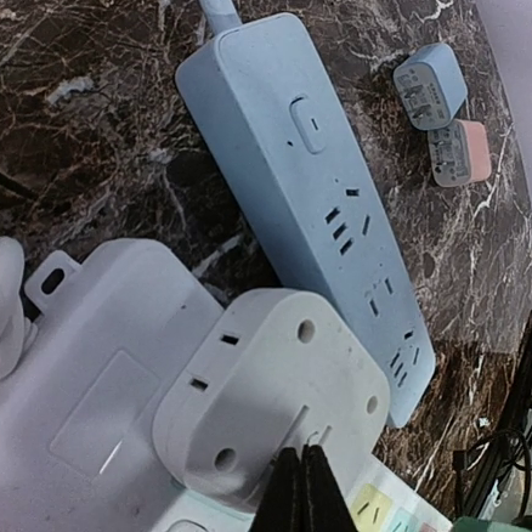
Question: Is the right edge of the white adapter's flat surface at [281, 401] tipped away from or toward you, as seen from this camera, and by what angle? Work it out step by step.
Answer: Normal (right, down, forward): x=0.63, y=0.02, z=-0.77
Result: away from me by 43 degrees

